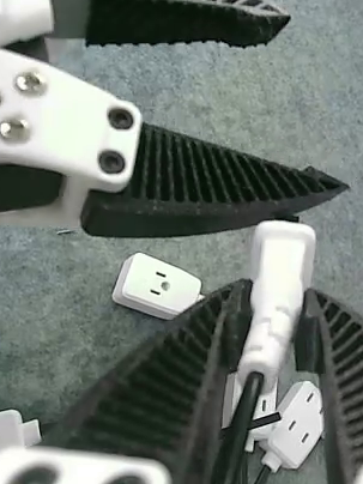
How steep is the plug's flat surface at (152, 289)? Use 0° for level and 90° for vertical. 10 deg
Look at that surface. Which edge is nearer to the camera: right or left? the left edge
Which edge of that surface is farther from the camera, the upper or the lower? the upper edge
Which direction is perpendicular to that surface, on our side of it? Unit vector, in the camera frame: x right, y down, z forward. [0.43, -0.32, -0.84]
